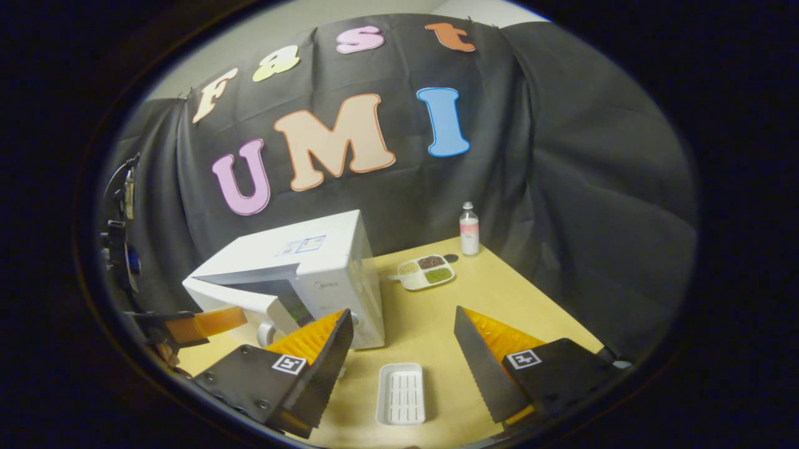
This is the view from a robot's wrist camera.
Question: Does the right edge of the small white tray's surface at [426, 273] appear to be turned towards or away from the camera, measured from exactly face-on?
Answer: towards

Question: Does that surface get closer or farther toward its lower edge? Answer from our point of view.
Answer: closer

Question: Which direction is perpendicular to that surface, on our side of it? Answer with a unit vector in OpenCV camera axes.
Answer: x=-0.19, y=-0.90, z=-0.38

